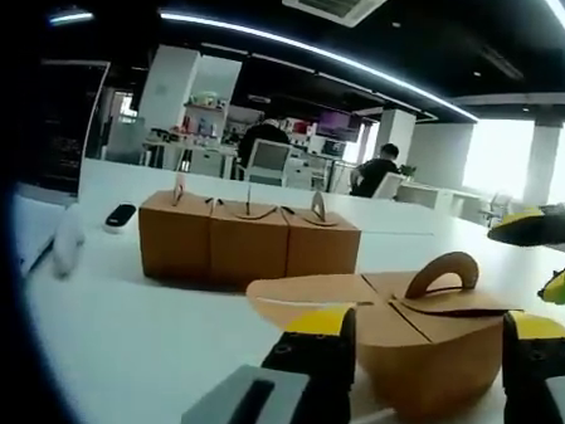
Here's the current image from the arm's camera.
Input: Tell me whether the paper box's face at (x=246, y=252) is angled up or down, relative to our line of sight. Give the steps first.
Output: Normal (right, down, forward): x=0.13, y=0.24, z=-0.96
Result: down
